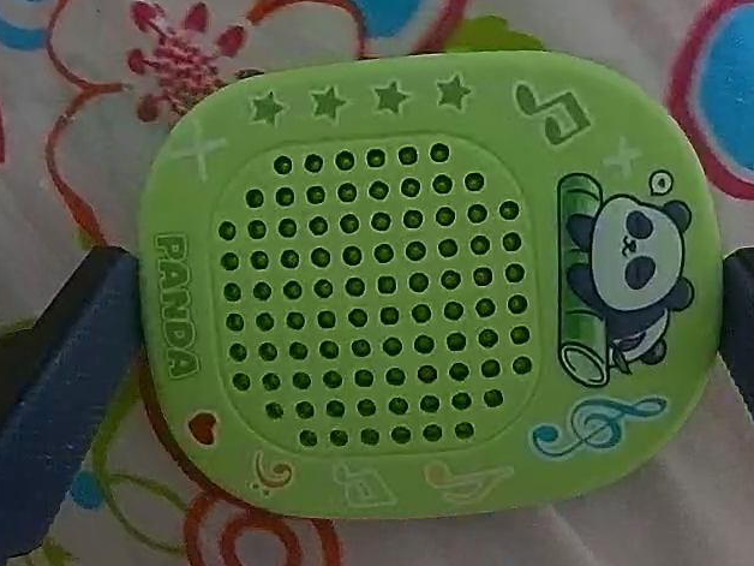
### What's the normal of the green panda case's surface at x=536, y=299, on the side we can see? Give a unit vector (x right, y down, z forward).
[-0.09, 0.10, -0.99]

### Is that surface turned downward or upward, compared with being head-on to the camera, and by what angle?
downward by 7°

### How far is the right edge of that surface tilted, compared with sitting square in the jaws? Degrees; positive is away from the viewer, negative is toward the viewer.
-1

